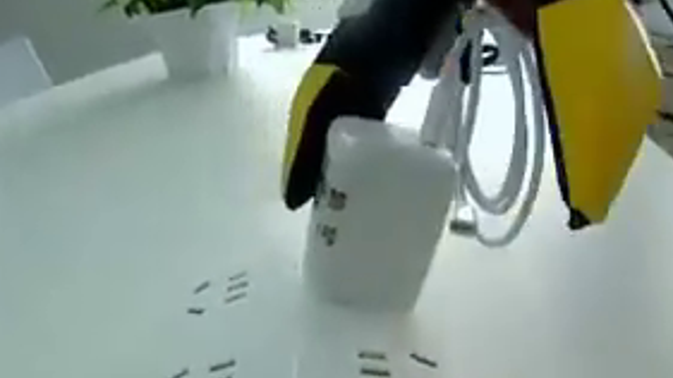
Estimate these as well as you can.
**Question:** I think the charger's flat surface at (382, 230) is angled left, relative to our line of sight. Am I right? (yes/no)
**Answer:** No

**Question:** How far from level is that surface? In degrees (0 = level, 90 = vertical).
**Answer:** 89 deg

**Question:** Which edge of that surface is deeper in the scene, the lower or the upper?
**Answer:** Lower

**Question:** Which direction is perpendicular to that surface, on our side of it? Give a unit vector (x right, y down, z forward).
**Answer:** x=0.09, y=0.36, z=-0.93

